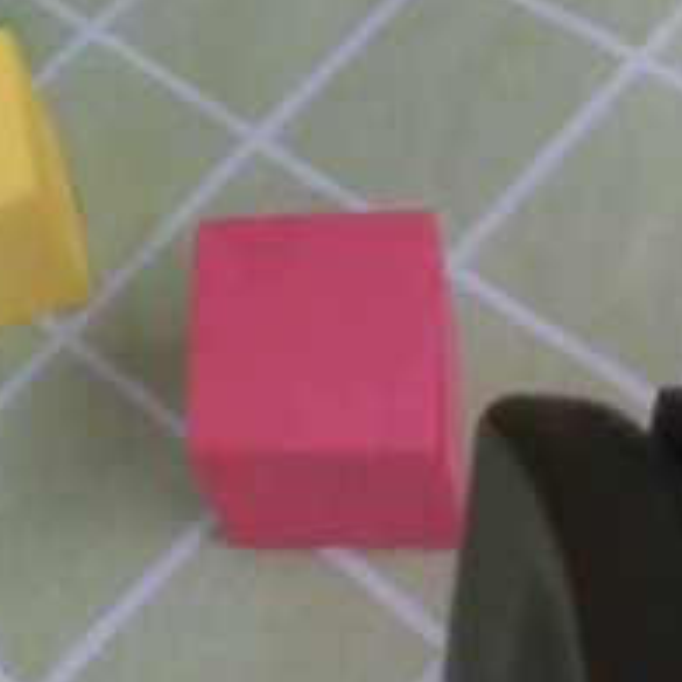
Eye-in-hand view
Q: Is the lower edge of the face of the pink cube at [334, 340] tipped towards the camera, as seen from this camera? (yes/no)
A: Yes
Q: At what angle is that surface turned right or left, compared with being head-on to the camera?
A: 8 deg left
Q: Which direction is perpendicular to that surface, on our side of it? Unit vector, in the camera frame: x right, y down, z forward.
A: (-0.13, -0.42, -0.90)
